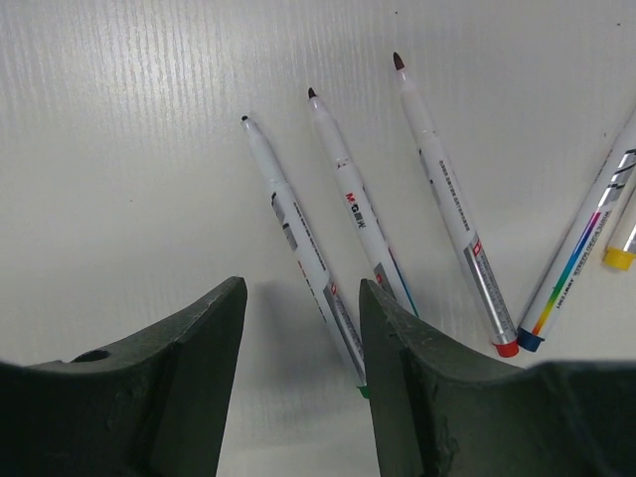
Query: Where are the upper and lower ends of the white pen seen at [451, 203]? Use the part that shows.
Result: [393, 53] and [510, 356]
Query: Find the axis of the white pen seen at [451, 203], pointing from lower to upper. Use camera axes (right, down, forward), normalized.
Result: [-0.39, -0.91, -0.10]
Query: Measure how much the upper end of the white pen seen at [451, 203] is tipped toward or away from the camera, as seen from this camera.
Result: 10 degrees toward.
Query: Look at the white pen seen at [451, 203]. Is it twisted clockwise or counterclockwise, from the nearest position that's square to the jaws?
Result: Counterclockwise.
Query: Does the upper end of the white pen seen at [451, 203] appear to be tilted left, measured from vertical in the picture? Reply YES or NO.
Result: YES
